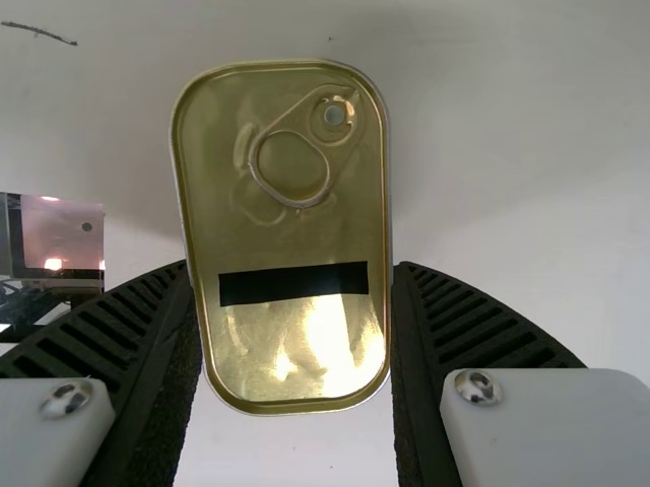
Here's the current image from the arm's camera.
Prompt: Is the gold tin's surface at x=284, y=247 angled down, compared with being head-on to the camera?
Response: Yes

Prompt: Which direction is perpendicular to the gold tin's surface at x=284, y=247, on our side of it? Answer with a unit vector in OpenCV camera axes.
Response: x=0.04, y=0.18, z=-0.98

